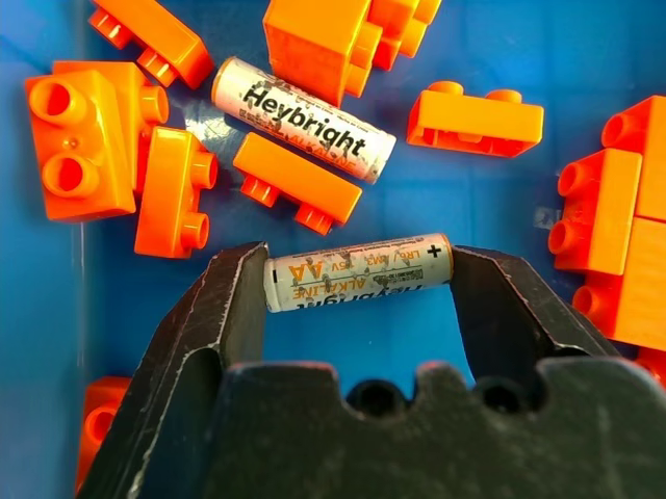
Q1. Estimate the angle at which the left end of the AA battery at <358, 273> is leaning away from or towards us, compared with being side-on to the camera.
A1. 5° towards

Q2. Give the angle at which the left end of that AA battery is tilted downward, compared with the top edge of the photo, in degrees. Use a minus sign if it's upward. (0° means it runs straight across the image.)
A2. 10

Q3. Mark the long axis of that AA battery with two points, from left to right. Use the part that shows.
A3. <264, 290> and <453, 256>

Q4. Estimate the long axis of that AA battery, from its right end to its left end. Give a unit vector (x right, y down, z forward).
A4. (-0.98, 0.17, -0.03)

